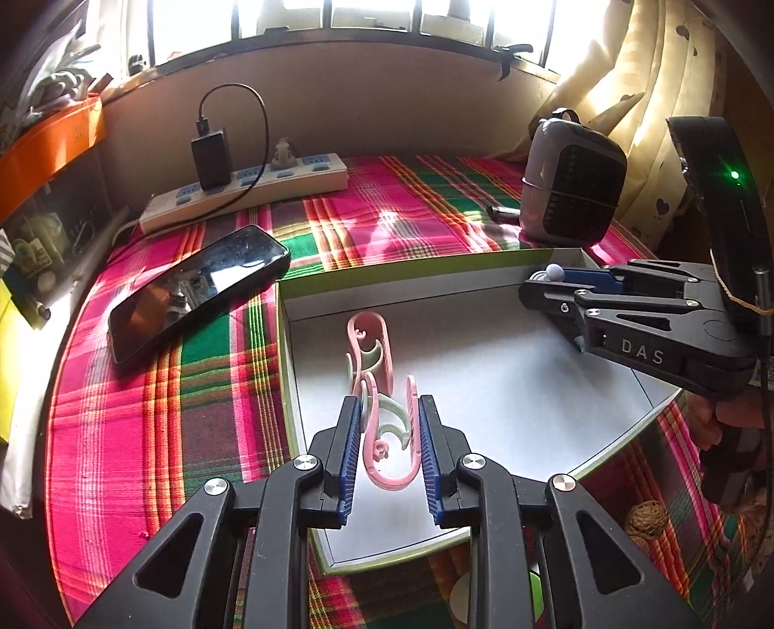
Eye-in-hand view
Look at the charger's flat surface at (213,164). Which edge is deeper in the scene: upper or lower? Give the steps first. Normal (right, down, forward): (0.44, 0.70, -0.56)
Result: lower
